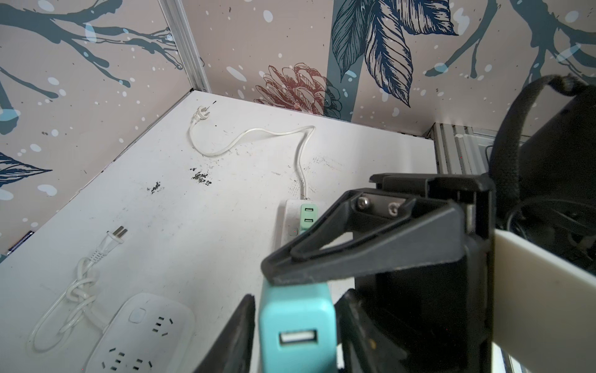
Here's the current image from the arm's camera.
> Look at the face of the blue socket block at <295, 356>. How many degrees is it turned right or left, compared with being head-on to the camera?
Right by 2°
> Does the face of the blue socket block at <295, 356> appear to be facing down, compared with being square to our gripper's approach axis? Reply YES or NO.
NO
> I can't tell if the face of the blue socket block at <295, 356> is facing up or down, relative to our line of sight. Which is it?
Down
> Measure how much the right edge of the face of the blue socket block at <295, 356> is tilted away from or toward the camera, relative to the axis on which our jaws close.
Away by 1°
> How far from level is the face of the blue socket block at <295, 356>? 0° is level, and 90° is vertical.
43°
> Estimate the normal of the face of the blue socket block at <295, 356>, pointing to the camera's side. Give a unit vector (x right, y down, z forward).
(0.03, 0.11, -0.99)
